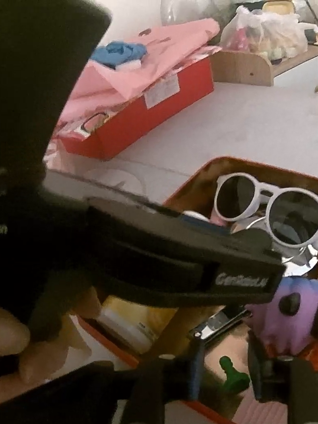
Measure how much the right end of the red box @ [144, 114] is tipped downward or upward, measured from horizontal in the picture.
35 degrees up.
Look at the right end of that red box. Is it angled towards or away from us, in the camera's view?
Away.
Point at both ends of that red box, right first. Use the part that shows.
[216, 71] and [78, 166]
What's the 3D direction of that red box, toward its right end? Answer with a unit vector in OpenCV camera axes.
[0.66, -0.66, 0.36]
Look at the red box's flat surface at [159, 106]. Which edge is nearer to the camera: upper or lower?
Upper.
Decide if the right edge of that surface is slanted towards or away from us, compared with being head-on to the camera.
Away.
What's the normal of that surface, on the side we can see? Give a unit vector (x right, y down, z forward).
[0.71, 0.33, -0.62]
